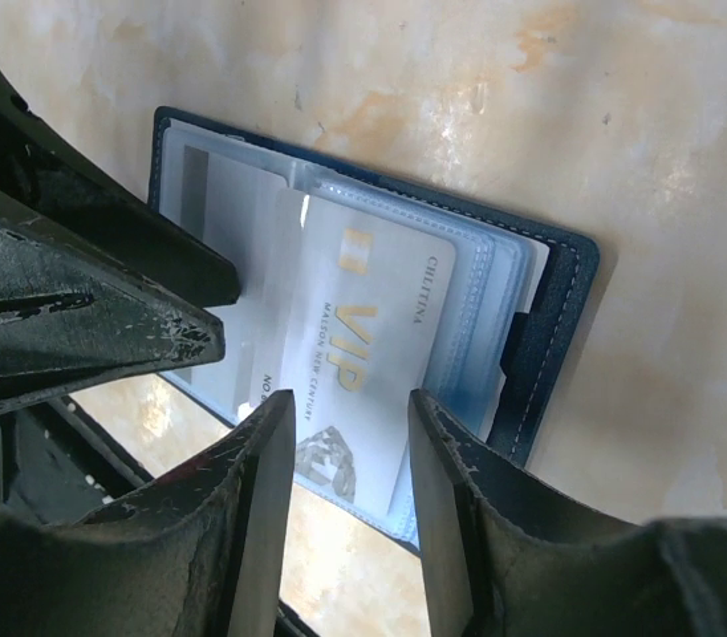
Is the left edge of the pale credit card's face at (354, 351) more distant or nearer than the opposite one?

more distant

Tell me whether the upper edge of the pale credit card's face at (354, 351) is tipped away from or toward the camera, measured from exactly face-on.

toward

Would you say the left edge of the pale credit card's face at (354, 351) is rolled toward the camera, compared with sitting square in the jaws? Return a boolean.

false

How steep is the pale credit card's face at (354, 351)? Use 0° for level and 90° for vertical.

2°

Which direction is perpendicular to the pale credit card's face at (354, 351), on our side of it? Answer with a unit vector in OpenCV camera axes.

[-0.59, 0.18, -0.79]

